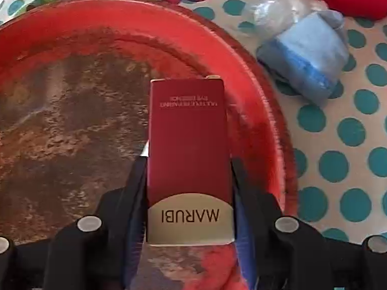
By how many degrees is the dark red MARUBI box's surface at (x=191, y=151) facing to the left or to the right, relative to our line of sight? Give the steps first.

Normal (right, down, forward): x=0.00, y=-0.32, z=-0.95
Result: 0°

